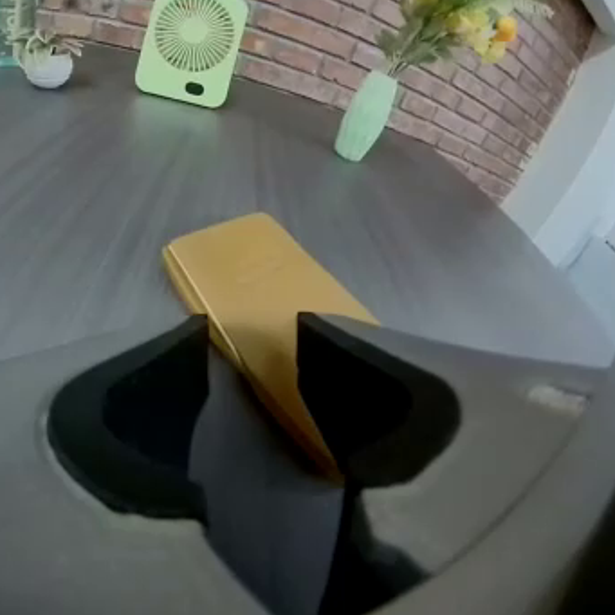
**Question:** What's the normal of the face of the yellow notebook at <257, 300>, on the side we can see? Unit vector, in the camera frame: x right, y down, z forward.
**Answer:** [0.41, -0.48, -0.77]

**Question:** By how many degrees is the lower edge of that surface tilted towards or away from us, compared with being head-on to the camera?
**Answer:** towards by 31 degrees

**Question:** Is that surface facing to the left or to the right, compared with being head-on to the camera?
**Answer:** right

